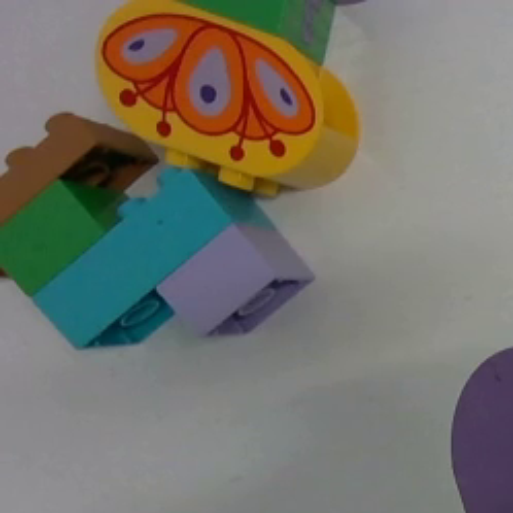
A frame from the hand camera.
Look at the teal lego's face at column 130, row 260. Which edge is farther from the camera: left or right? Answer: The left edge.
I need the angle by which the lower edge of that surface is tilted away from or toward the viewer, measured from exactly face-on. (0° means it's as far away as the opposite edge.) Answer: 0°.
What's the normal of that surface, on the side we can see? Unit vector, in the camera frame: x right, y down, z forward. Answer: [-0.42, -0.02, -0.91]
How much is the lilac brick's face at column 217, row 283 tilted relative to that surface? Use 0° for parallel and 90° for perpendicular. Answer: 2°.
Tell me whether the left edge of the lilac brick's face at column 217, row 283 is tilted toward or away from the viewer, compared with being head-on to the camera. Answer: Away from the viewer.
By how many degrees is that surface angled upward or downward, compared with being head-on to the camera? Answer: 2° downward.
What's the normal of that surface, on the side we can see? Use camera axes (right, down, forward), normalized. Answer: [-0.40, 0.00, -0.92]
